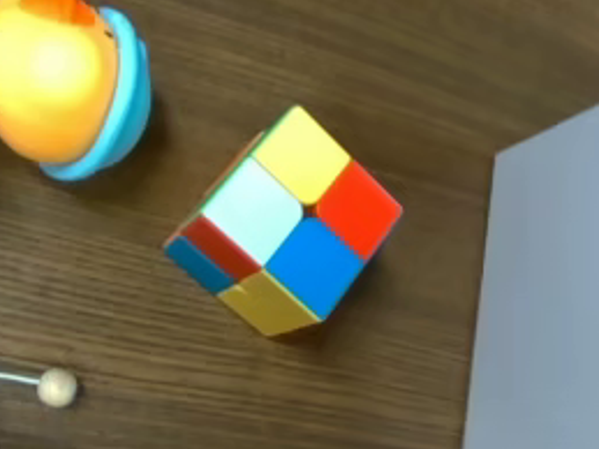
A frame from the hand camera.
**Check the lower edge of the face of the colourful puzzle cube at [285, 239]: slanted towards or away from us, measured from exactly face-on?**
Towards

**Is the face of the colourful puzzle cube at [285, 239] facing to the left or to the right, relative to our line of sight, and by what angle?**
Right by 22 deg

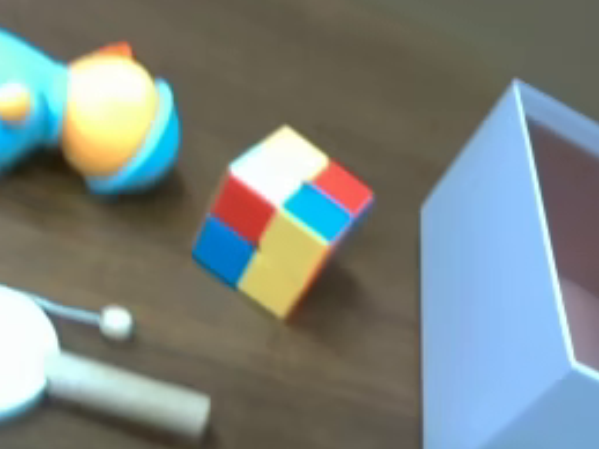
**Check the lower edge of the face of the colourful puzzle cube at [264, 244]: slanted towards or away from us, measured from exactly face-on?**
Away

